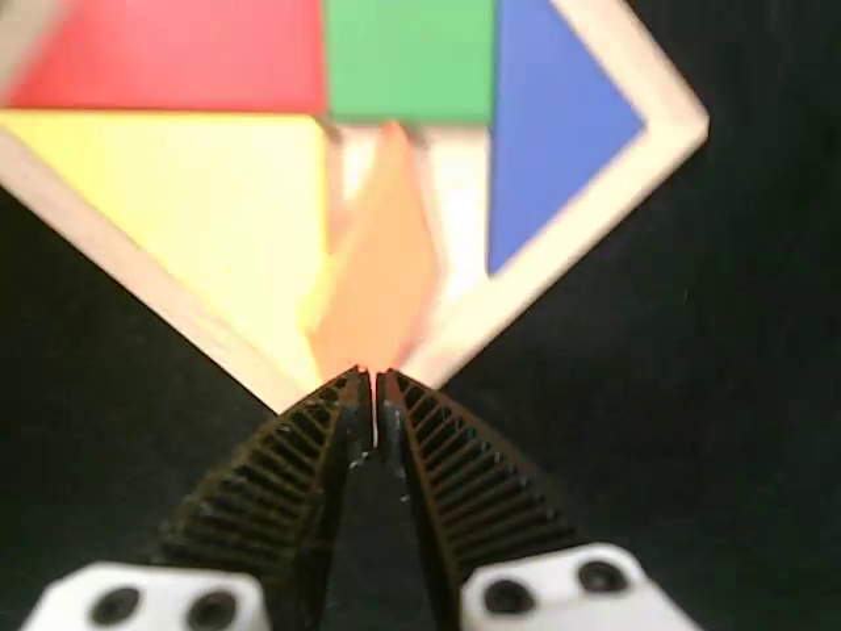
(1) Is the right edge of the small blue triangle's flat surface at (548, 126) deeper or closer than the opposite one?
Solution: Deeper.
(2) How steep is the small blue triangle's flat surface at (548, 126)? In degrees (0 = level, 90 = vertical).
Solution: 1 degree.
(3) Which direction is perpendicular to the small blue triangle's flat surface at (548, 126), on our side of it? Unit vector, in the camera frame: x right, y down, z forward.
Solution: [0.11, 0.30, -0.95]
